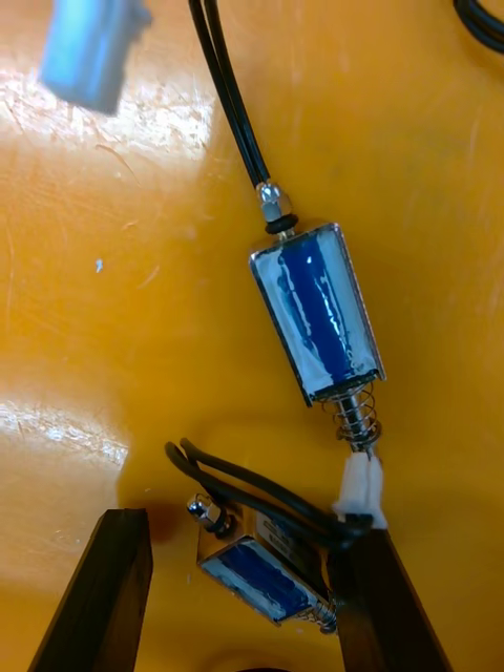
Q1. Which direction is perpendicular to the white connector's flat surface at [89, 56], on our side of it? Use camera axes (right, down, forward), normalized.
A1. x=-0.01, y=0.31, z=-0.95

